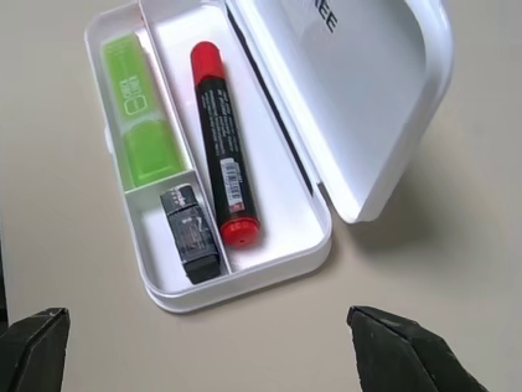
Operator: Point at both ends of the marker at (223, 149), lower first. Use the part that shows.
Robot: (241, 246) and (204, 42)
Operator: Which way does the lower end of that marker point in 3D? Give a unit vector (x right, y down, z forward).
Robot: (0.18, 0.82, -0.55)
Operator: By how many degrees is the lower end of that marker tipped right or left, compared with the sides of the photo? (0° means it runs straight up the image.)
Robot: Right by 10 degrees
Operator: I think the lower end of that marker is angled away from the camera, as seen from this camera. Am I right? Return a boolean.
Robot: False
